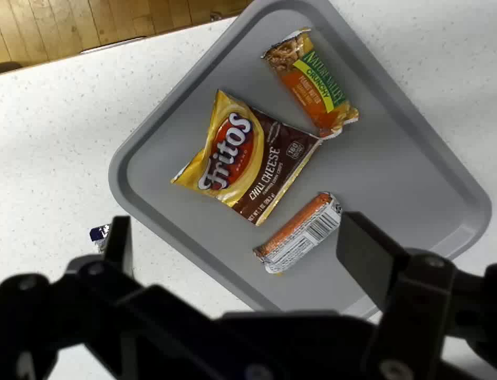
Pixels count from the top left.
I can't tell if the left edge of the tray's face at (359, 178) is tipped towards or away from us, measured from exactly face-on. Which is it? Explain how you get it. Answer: Normal (right, down, forward): (0.21, 0.42, -0.88)
Result: Towards.
